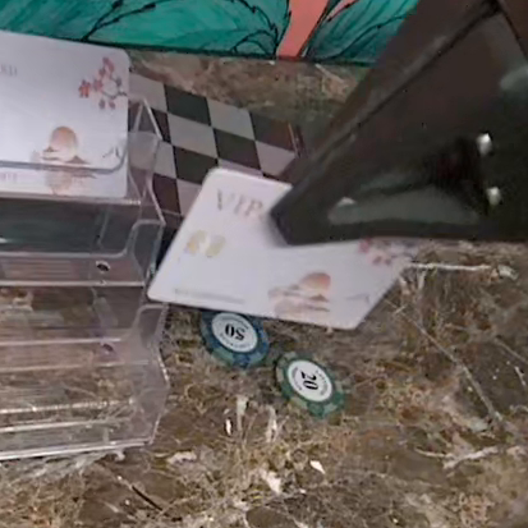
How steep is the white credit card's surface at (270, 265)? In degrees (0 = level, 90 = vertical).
84 deg.
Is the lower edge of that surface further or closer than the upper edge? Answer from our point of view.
Further.
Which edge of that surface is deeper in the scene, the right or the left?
Right.
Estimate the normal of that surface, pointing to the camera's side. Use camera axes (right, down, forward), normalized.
x=0.21, y=0.75, z=-0.63
